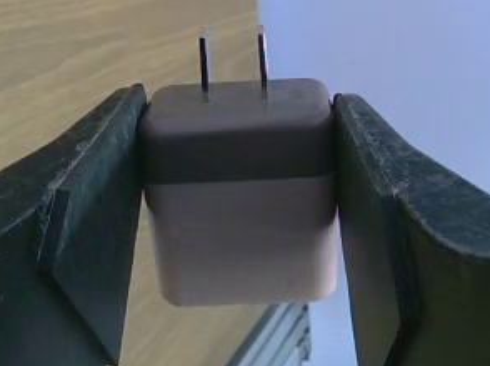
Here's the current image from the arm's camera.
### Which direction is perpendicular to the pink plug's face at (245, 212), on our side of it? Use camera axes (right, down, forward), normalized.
x=0.00, y=0.55, z=-0.84

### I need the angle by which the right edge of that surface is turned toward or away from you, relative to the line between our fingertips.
away from me by 1 degree

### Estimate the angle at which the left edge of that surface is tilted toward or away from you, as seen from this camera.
0 degrees

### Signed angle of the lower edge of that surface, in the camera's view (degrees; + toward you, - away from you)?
-36

